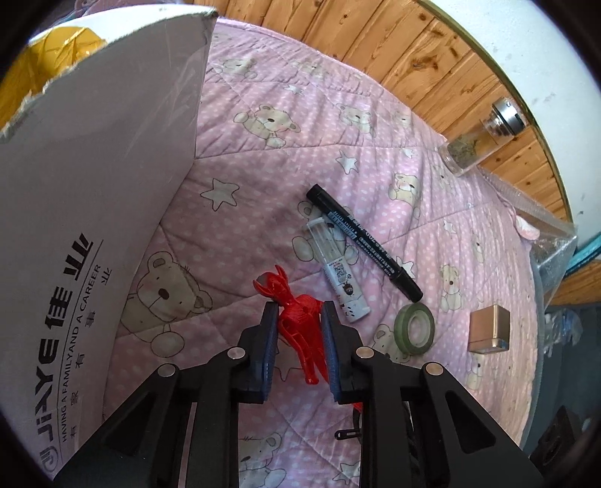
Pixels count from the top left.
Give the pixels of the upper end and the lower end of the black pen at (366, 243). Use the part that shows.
(310, 188) and (419, 299)
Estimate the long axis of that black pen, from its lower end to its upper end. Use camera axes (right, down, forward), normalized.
x=-0.73, y=-0.69, z=-0.02
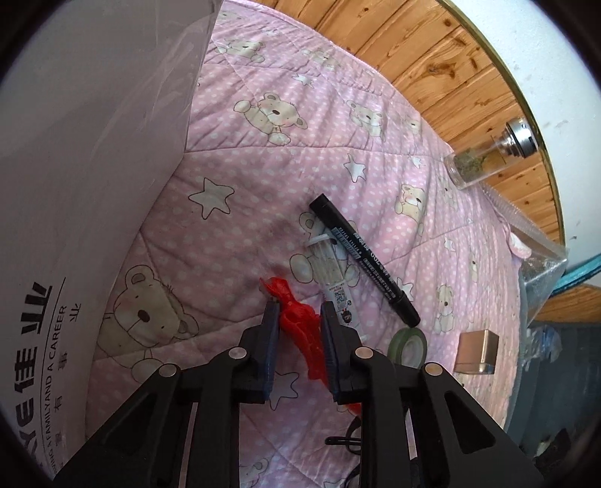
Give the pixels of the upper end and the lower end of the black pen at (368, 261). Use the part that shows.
(315, 198) and (416, 325)
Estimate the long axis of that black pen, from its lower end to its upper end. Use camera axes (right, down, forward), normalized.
x=-0.66, y=-0.74, z=-0.10
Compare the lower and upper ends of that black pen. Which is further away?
The lower end
